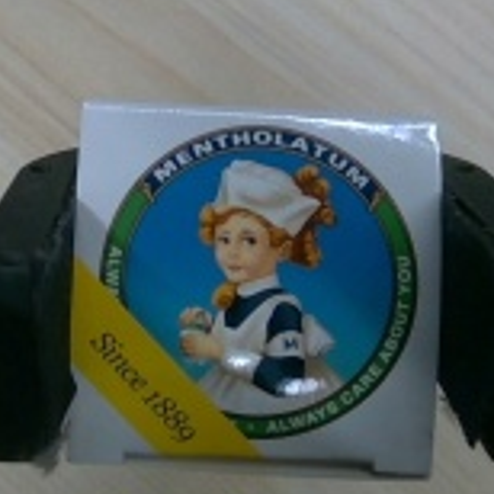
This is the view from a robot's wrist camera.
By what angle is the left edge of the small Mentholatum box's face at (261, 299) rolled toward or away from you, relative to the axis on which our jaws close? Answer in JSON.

{"direction": "away", "degrees": 1}

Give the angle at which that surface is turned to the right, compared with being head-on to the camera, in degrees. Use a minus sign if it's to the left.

5

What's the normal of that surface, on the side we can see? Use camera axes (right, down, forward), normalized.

x=0.07, y=0.01, z=-1.00

